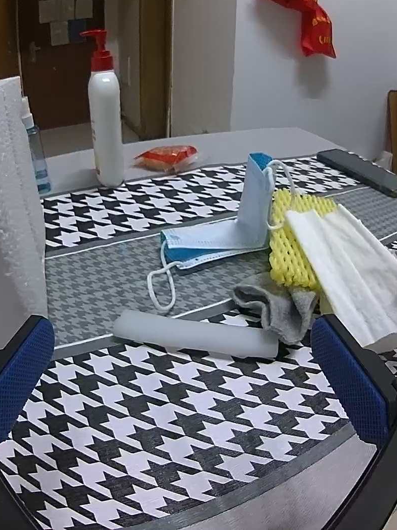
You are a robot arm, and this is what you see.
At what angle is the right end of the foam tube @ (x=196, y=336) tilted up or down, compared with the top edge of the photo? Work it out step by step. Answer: Ends: right (x=278, y=346); left (x=114, y=321)
Result: 8° down
